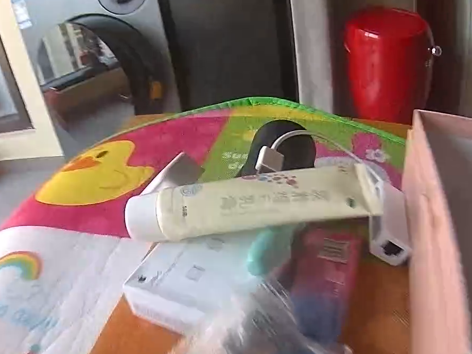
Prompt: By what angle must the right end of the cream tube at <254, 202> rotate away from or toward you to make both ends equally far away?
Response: turn it 4 deg away from me

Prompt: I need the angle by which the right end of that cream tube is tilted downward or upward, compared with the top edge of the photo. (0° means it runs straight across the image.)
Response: 9 deg up

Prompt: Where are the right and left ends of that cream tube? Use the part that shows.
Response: <384, 185> and <125, 226>

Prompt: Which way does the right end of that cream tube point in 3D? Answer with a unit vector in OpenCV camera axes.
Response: (0.98, -0.18, -0.10)

